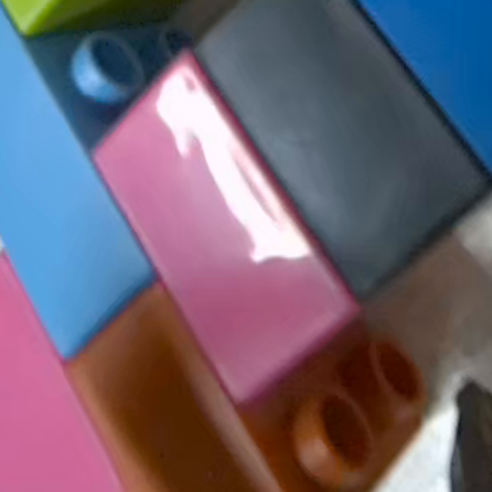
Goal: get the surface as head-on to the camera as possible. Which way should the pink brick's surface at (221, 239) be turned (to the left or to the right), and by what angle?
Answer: Turn it to the right by 31 deg.
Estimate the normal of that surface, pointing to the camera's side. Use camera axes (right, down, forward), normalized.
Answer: [-0.48, 0.26, -0.84]
